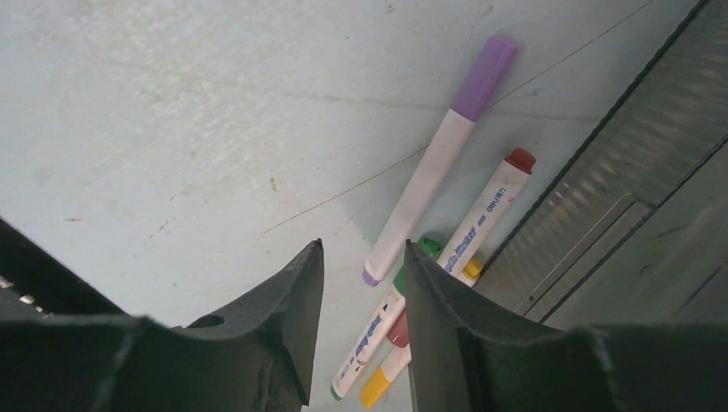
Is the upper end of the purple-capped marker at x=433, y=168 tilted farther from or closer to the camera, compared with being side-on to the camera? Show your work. Ends: upper x=506, y=38; lower x=367, y=284
Axis, lower to upper (right, down, forward): [0.39, -0.80, -0.46]
Result: closer to the camera
